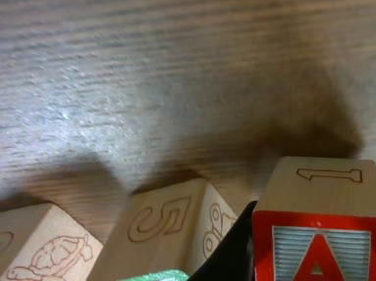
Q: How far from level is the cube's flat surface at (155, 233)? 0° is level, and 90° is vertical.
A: 89 degrees
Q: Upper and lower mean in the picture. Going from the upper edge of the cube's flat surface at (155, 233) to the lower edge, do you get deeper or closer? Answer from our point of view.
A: closer
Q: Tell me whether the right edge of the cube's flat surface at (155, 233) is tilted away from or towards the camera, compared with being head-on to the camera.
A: towards
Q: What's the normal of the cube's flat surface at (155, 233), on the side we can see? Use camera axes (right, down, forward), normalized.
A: x=-0.45, y=-0.74, z=-0.51
